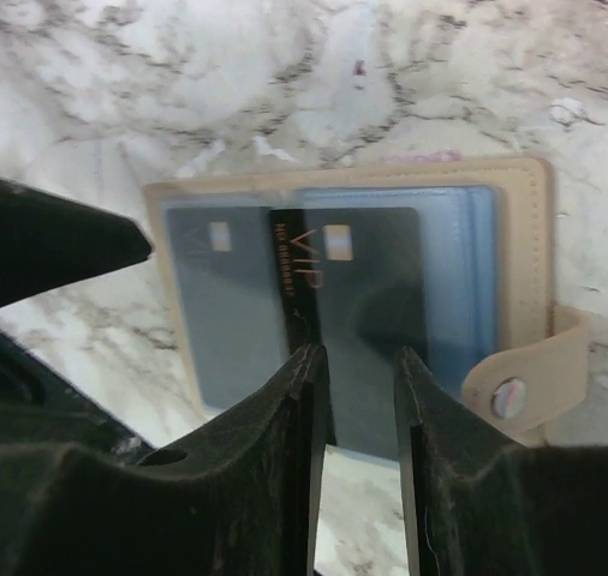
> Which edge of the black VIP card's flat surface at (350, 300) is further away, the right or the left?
the left edge
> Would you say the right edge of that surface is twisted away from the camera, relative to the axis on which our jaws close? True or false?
false
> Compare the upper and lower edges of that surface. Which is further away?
the lower edge
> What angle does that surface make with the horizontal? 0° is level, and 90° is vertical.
0°
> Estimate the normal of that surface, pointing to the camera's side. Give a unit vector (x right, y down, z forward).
[-0.60, 0.28, -0.75]
